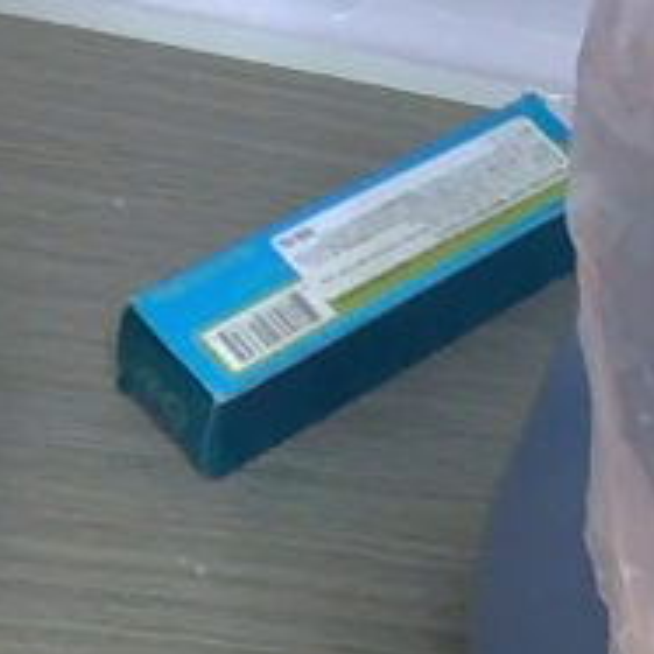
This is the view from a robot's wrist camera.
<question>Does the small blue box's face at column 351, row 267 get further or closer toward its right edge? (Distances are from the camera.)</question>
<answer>further</answer>
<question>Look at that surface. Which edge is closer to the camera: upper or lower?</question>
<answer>the lower edge</answer>
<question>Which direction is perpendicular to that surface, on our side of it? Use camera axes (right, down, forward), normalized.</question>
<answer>(0.19, -0.64, -0.75)</answer>
